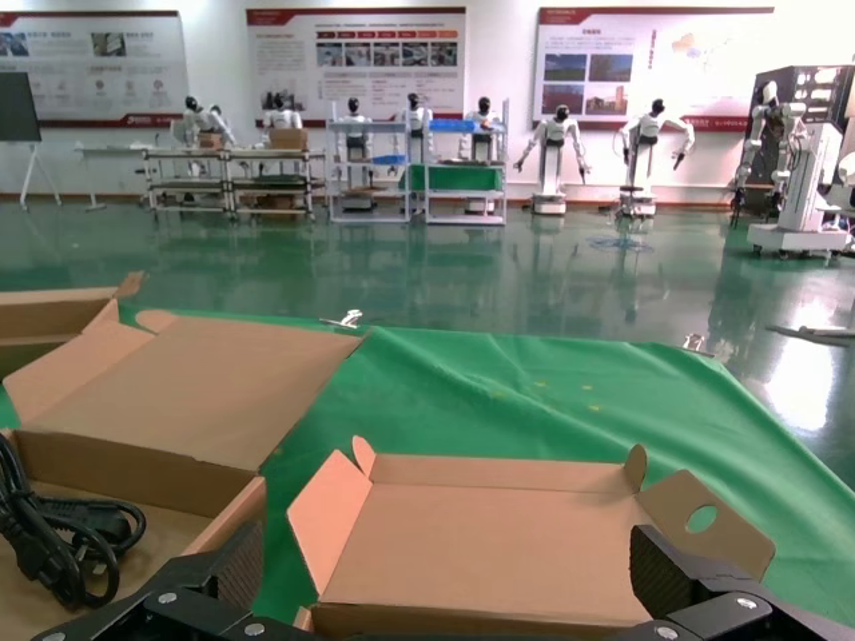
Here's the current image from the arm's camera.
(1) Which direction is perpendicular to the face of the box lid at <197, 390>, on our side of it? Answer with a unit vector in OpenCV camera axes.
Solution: [0.04, -0.91, -0.41]
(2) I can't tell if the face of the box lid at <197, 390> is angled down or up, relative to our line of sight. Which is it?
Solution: up
